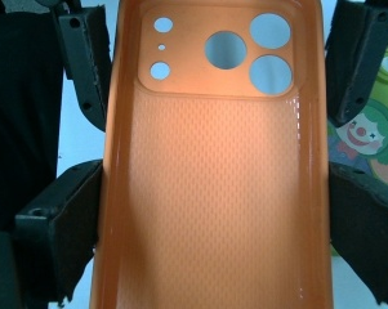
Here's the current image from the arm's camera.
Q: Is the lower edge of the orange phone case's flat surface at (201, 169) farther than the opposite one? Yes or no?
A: No
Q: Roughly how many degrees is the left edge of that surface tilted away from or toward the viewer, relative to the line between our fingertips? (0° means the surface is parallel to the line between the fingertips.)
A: 1° away
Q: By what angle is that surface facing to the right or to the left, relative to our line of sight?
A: 3° right
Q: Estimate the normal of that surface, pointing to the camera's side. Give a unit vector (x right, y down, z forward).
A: (0.03, -0.22, -0.98)
